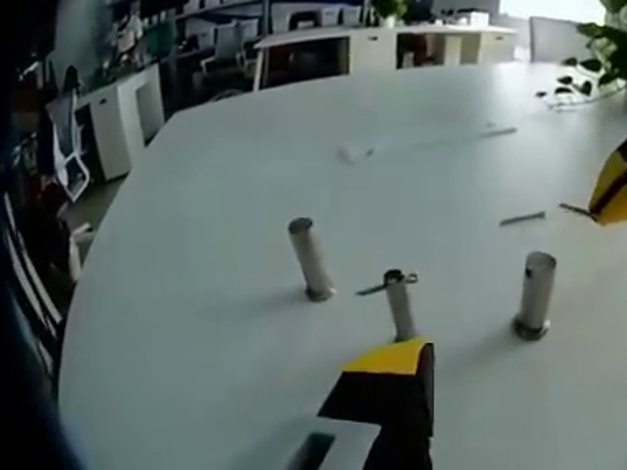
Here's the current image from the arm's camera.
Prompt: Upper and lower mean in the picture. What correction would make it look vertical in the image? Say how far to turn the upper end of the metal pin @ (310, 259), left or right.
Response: Turn it right by 17°.

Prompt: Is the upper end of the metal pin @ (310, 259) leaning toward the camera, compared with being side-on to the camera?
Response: Yes.

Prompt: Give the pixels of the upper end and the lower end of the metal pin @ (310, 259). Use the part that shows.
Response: (298, 218) and (323, 300)

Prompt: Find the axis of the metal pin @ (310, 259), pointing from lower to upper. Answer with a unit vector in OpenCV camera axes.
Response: x=-0.22, y=-0.82, z=-0.53

